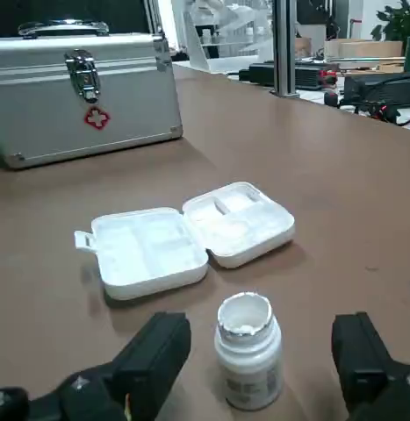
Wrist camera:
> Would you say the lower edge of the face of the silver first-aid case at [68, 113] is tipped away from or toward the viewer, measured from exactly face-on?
Away
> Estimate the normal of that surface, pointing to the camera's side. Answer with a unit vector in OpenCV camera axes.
[0.36, 0.41, -0.84]
